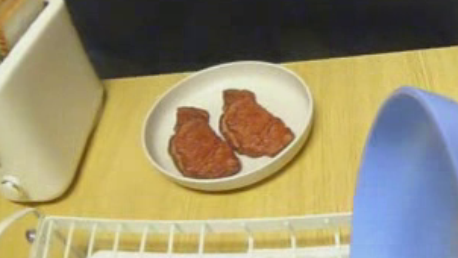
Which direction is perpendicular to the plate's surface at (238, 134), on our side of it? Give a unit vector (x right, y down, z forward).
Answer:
x=-0.26, y=-0.68, z=-0.69
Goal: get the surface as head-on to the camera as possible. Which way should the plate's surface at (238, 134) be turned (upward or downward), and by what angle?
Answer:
Turn it down by 44 deg.
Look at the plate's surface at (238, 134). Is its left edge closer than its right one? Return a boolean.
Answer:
False
